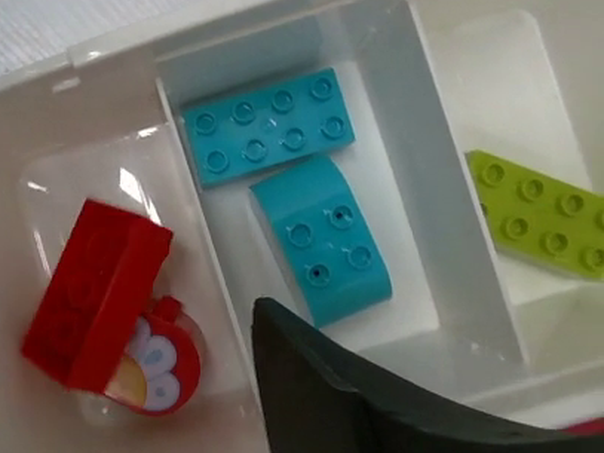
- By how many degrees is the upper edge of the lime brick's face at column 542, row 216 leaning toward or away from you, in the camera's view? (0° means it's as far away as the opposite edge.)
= 2 degrees away
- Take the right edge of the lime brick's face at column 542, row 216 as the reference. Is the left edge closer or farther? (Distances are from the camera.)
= closer
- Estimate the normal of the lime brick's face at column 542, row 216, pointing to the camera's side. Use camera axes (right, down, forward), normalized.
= (0.18, -0.01, -0.98)
